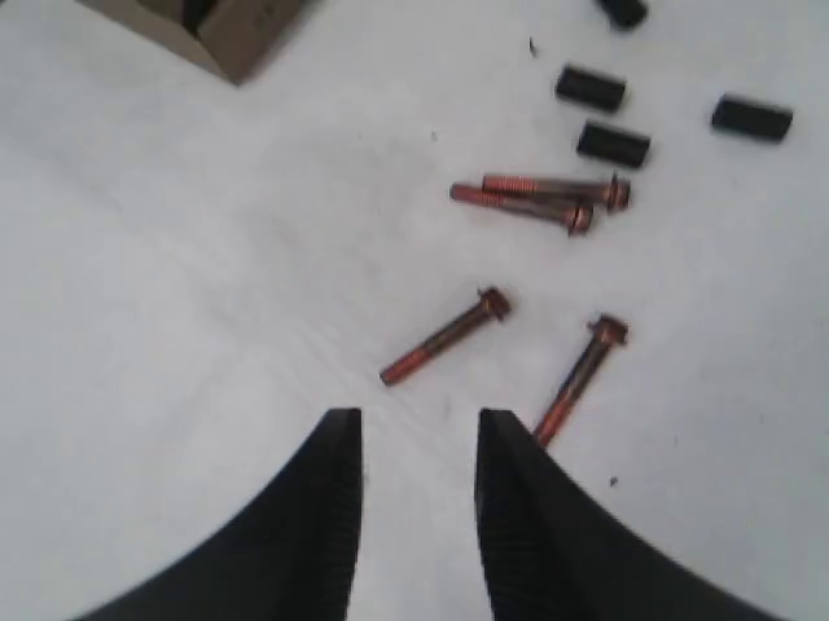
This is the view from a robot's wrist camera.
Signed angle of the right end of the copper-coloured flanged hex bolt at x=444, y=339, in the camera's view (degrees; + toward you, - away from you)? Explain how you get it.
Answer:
Ends: right x=505, y=297; left x=383, y=382
Axis, left to right (right, down, forward): (0.82, -0.57, -0.02)
Result: 1
